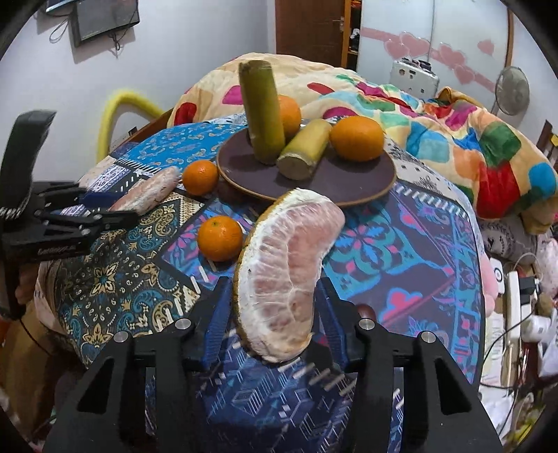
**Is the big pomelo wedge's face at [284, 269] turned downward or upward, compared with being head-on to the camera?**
up

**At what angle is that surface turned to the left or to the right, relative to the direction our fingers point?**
right by 20 deg

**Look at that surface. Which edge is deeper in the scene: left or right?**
right

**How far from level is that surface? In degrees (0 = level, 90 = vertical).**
24 deg

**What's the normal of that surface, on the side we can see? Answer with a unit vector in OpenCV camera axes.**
[0.31, -0.38, -0.87]

